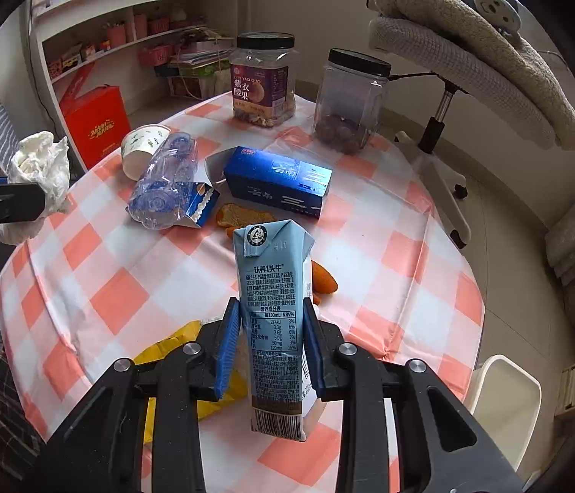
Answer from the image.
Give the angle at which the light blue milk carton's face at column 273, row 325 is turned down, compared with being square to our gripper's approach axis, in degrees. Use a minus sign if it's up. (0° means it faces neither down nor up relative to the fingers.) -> -24
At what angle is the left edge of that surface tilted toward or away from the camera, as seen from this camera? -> 17 deg away
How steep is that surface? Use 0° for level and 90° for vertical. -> 30 deg
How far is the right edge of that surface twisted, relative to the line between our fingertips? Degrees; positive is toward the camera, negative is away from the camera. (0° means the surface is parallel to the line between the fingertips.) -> 18
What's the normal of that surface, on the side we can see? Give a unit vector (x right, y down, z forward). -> x=-0.23, y=-0.17, z=-0.96
